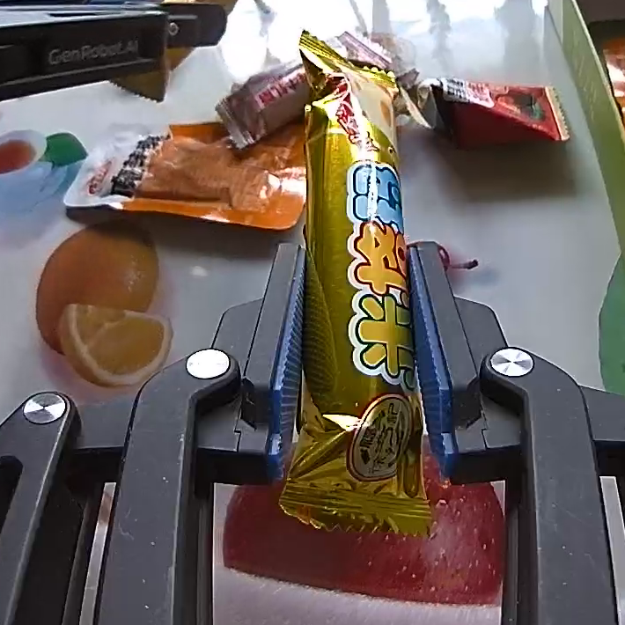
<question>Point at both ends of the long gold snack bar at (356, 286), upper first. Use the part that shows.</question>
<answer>(354, 31) and (358, 537)</answer>
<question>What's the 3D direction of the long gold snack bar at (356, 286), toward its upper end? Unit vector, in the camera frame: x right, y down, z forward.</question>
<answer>[0.03, -0.94, 0.34]</answer>
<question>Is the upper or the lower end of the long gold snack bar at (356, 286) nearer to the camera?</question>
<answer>Lower</answer>
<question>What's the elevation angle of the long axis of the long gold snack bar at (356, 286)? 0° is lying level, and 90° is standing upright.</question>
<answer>1 degree</answer>
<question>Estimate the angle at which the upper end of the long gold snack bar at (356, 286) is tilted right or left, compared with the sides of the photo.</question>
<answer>0 degrees</answer>
